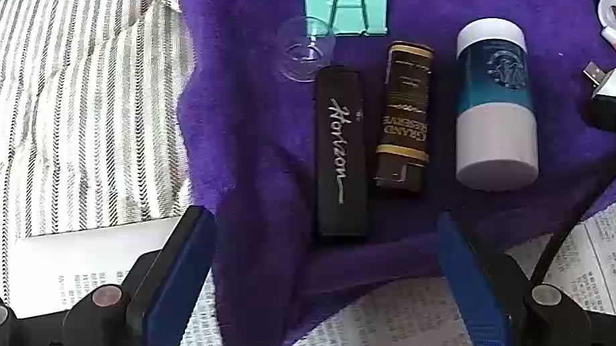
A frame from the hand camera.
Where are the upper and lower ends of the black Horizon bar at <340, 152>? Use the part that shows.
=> <340, 64> and <339, 240>
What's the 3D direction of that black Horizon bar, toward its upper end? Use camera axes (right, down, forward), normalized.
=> x=0.04, y=-0.94, z=0.35
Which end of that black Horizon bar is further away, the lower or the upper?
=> The upper end.
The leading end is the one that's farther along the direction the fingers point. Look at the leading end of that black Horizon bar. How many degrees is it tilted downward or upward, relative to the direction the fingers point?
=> Upward by 45°.
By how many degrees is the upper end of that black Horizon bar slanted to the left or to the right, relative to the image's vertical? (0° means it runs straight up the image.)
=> 0°.
